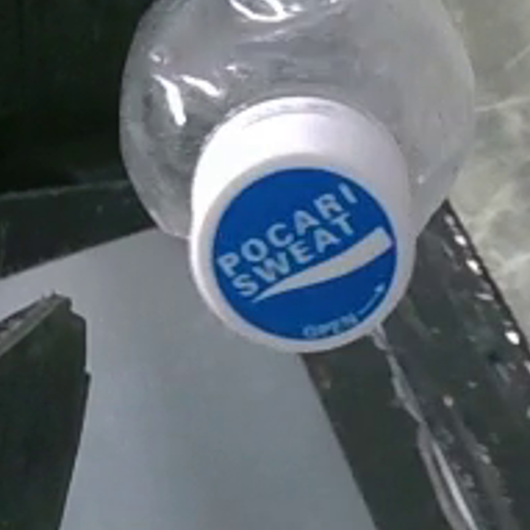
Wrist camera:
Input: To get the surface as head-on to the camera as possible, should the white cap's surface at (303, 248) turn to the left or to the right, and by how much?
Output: Turn it 1° right.
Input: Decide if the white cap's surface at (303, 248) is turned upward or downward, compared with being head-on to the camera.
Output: Down.
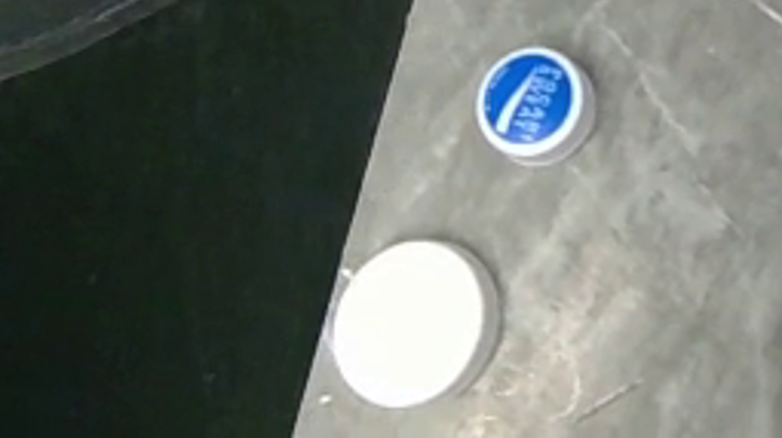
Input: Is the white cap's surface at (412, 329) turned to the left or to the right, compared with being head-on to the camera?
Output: Left.
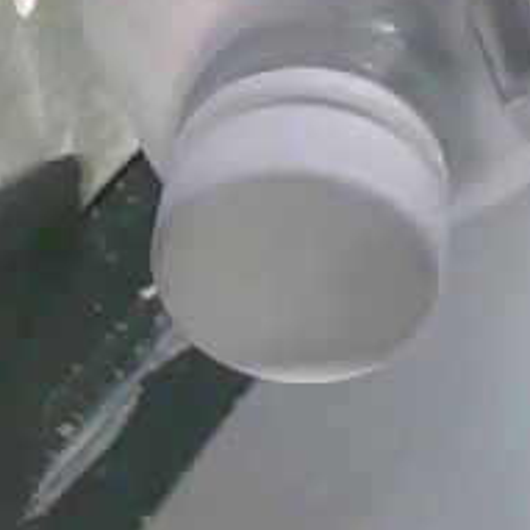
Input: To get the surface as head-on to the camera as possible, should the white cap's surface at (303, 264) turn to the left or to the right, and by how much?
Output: Turn it 6° right.
